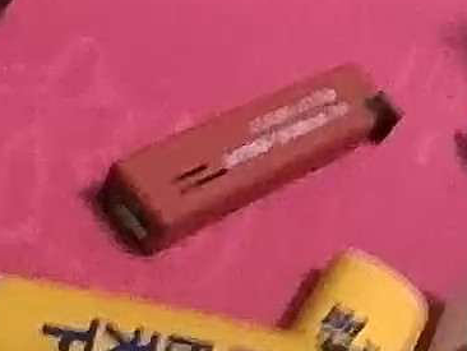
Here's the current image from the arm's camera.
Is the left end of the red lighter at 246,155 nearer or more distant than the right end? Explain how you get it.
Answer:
Ends: left 106,227; right 386,88
Axis, right to left (right, down, forward): x=-0.69, y=0.37, z=-0.62
Result: nearer
